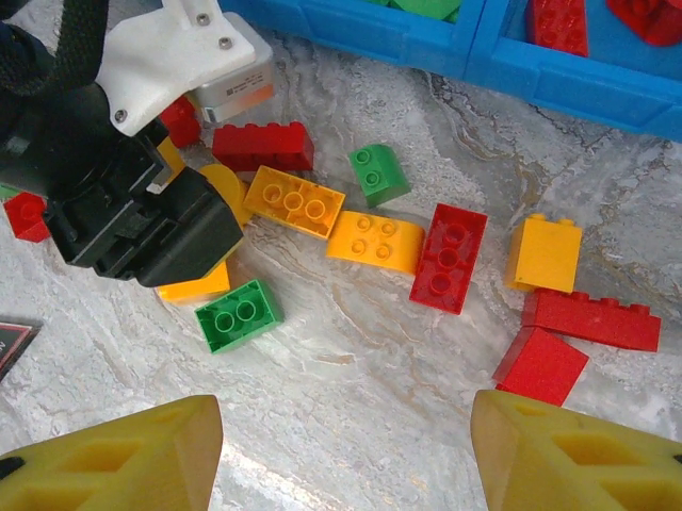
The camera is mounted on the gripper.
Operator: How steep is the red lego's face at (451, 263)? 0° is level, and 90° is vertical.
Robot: 2°.
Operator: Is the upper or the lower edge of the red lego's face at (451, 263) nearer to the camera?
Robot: Lower.
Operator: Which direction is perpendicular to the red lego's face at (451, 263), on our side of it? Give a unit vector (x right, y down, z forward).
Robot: (-0.20, -0.18, -0.96)
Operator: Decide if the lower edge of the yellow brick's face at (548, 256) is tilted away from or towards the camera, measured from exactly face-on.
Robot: Towards.
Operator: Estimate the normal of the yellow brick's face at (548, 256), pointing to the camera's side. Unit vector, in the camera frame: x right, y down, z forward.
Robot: (-0.16, -0.18, -0.97)
